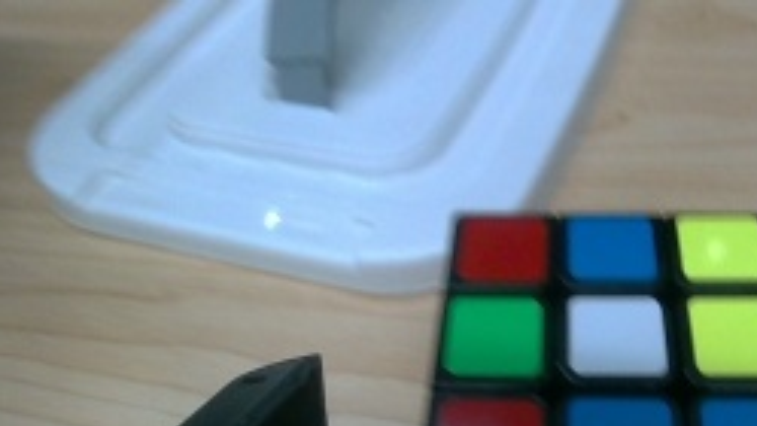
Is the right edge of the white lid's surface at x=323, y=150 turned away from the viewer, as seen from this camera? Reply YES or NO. NO
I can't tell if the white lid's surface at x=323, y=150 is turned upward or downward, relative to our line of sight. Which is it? Up.
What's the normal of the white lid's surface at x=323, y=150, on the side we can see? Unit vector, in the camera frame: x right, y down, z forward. [-0.19, -0.72, -0.67]
